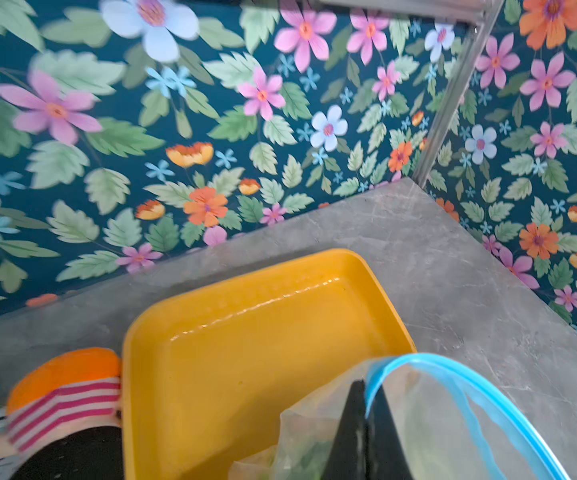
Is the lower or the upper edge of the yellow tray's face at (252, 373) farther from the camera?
upper
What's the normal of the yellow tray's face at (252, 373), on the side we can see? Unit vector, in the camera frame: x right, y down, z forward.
[-0.01, -0.65, -0.76]
